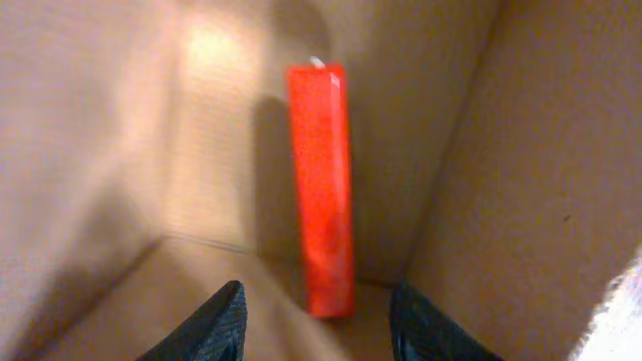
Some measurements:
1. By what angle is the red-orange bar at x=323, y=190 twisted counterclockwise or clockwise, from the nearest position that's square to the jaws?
Counterclockwise by 4°
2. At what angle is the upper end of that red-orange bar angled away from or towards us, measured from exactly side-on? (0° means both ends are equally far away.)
Towards us by 16°
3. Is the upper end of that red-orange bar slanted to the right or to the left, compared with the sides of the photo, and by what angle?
To the left by 3°
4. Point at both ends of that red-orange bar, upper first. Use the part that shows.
x=317, y=65 and x=330, y=317
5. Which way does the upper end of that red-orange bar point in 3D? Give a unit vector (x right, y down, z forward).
x=-0.06, y=-0.97, z=-0.22
